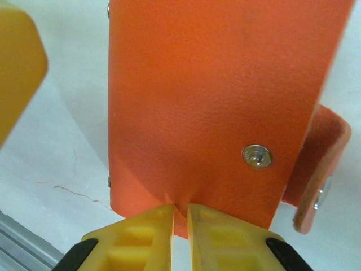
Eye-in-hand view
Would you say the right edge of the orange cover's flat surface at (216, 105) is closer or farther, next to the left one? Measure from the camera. Closer.
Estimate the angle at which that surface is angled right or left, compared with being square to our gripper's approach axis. Left by 23°.
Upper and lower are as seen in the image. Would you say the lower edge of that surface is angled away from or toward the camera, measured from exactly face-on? Away from the camera.
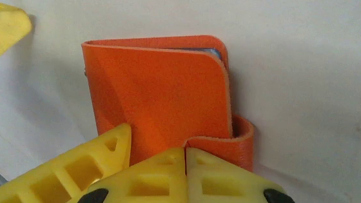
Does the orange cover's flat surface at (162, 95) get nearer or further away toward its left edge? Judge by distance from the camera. Further away.
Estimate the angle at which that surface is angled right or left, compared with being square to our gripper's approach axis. Left by 33°.
